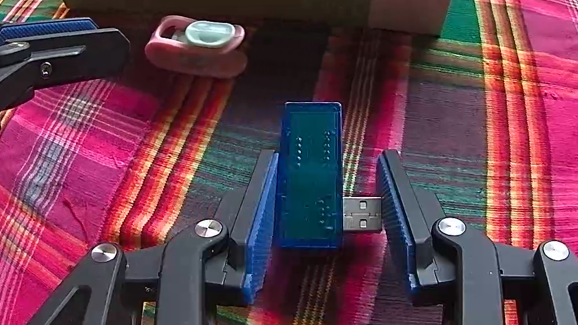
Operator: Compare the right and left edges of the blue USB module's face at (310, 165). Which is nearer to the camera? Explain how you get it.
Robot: Normal (right, down, forward): [-0.19, -0.36, -0.91]
Result: Right.
